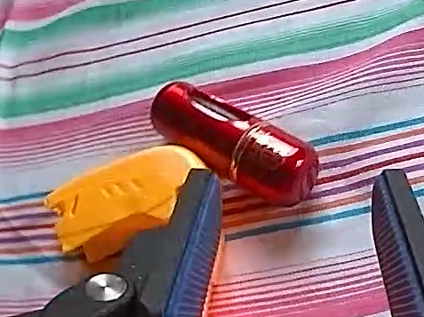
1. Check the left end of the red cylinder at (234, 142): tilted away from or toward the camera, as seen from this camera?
away
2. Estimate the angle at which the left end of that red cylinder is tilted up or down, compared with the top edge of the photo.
31 degrees up
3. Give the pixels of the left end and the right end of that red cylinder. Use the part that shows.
(156, 95) and (313, 188)
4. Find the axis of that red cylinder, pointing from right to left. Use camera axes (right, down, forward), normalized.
[-0.74, -0.47, 0.49]
